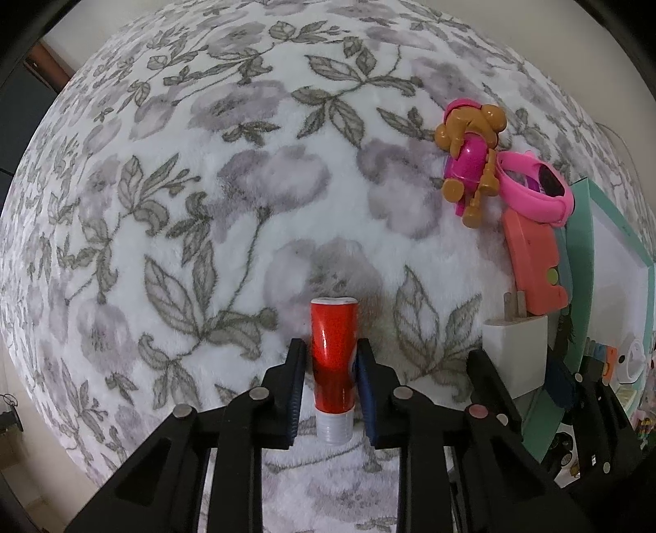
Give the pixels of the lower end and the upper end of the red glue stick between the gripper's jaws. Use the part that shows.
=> (335, 444) and (331, 298)
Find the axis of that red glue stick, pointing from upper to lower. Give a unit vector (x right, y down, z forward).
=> [0.03, 1.00, 0.03]
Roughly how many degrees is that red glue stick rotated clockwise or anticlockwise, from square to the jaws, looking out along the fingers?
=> anticlockwise by 2 degrees
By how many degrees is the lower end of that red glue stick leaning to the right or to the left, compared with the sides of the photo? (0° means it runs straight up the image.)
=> to the right by 1 degree
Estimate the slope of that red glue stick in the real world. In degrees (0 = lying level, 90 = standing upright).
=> 9 degrees
